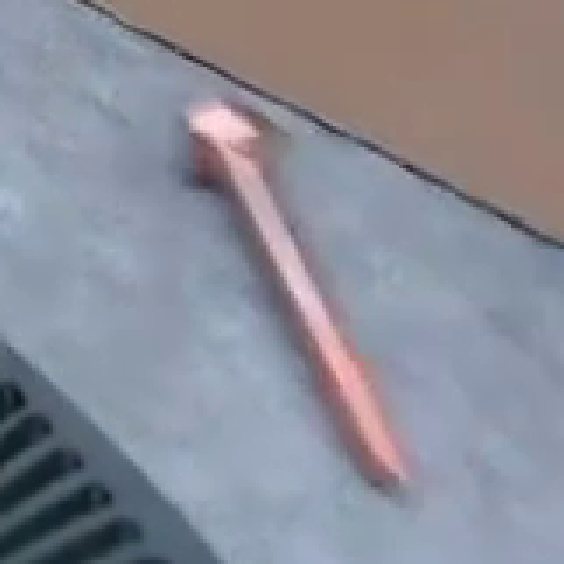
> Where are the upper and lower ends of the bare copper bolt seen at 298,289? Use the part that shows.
206,102 and 397,490
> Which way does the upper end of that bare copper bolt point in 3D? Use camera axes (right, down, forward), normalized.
x=-0.40, y=-0.89, z=0.21
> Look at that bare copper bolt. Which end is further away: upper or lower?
The upper end
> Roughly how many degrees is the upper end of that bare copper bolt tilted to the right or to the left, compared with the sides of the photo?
26° to the left
